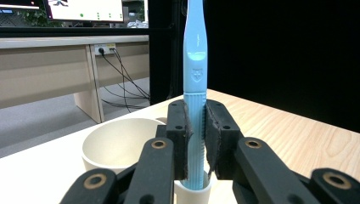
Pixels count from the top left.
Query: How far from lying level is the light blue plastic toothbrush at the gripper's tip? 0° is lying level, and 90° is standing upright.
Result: 77°
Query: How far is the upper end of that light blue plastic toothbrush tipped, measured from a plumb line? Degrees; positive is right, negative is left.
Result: -5
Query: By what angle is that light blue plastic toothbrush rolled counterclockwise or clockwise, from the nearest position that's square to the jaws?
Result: Counterclockwise by 2°
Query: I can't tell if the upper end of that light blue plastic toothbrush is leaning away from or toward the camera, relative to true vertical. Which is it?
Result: Away
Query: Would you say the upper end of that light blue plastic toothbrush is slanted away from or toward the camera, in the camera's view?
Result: Toward
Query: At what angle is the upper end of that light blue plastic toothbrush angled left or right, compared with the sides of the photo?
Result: Left by 1°
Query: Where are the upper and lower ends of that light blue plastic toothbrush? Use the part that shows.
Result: (194, 0) and (197, 190)
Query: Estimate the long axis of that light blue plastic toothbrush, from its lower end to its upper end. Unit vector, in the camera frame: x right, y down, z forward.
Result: (-0.03, -0.98, -0.18)
